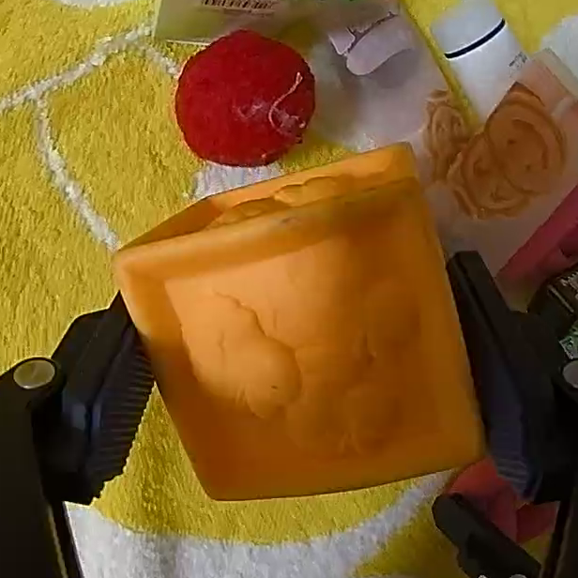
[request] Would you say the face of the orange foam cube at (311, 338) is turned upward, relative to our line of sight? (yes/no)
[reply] no
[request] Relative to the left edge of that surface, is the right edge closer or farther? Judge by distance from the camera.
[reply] closer
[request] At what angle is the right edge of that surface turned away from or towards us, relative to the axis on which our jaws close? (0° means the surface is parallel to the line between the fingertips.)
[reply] 11° towards us
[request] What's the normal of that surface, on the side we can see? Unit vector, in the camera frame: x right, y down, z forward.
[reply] (-0.22, 0.29, -0.93)
